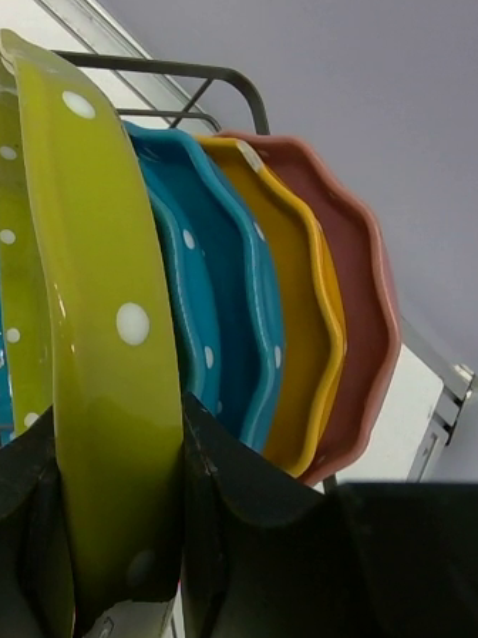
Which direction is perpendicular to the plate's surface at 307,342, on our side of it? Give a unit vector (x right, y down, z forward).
[-0.51, 0.05, -0.86]
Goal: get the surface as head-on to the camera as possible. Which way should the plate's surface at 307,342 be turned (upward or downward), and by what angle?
turn it 5 degrees up
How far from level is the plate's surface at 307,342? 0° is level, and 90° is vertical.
66 degrees
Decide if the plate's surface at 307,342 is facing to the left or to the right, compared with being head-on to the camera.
left
